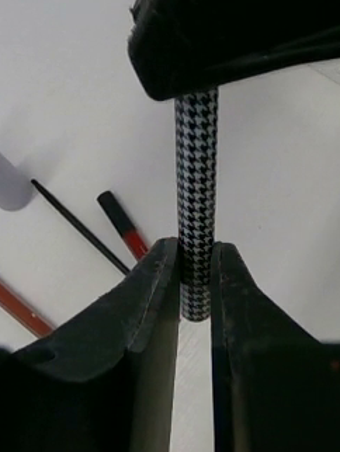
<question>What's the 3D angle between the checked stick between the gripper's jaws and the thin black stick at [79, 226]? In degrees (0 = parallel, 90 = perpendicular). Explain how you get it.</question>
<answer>Ends: lower [195, 322]; upper [198, 88]
Axis, upper to lower (right, down, forward): (0.02, 0.78, 0.62)
Other ends: right [126, 272]; left [31, 180]
Other axis, left to right: (0.71, 0.65, -0.26)
Result: 69 degrees</answer>
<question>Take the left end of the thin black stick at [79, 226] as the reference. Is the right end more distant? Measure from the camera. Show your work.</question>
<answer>Ends: right [126, 272]; left [31, 180]
Axis, left to right (right, down, forward): (0.71, 0.65, -0.26)
Result: no</answer>
